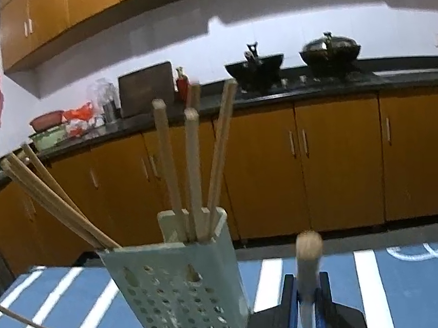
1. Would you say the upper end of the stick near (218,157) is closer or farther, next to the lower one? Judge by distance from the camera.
closer
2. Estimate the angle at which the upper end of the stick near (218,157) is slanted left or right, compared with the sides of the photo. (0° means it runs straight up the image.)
8° right
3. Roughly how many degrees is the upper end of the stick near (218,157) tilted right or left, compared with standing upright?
19° right
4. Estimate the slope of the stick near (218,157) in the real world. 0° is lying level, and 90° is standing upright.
69°
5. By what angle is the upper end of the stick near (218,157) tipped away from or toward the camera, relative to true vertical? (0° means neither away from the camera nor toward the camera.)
10° toward
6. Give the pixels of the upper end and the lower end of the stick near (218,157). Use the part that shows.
(231,79) and (210,236)
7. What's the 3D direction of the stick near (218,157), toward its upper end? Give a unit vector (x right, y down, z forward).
x=0.12, y=-0.91, z=-0.40
